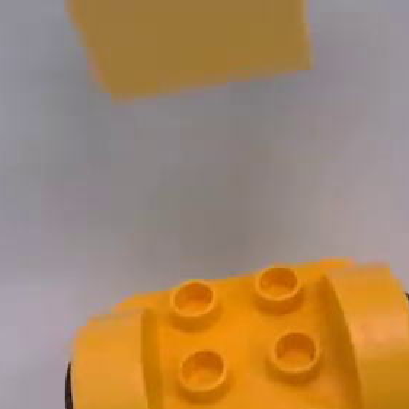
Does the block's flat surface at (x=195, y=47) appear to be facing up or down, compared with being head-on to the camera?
down
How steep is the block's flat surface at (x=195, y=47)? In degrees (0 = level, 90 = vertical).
84°
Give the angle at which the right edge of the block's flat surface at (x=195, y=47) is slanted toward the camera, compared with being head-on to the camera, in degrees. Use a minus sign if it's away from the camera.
-1
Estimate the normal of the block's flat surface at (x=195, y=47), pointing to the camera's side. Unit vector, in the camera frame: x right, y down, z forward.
(0.03, 0.56, -0.83)
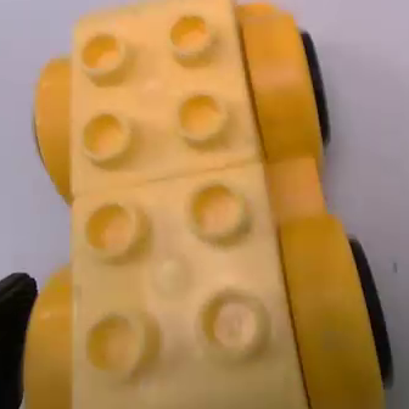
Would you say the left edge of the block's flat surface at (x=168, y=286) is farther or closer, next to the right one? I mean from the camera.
farther
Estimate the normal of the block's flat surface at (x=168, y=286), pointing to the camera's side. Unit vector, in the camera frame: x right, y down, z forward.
(-0.16, -0.25, -0.95)
